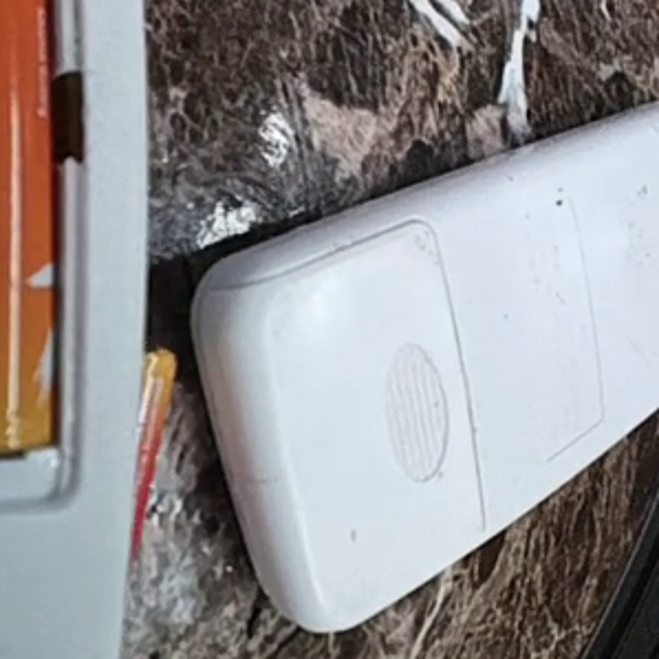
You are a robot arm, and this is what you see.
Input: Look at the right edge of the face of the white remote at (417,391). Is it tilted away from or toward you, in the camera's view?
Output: away
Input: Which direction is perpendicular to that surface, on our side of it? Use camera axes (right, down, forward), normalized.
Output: (0.59, 0.05, -0.81)
